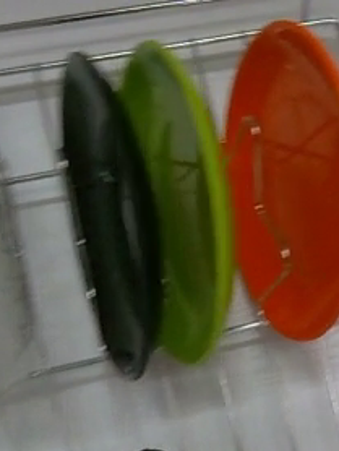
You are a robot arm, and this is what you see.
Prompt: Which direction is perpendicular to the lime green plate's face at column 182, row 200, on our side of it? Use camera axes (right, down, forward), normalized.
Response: [-0.95, 0.07, -0.31]

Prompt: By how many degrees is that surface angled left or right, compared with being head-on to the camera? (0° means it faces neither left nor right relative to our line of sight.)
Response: 70° left.

